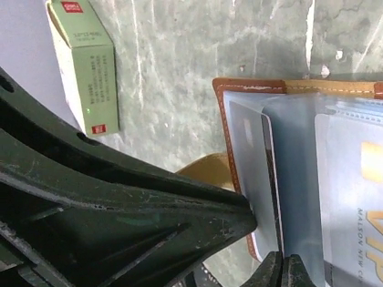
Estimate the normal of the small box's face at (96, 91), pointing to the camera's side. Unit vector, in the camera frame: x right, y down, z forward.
[0.41, 0.75, -0.52]
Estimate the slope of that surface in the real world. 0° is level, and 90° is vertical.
89°
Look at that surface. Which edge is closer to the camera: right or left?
the left edge
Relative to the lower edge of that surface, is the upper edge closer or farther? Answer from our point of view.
closer
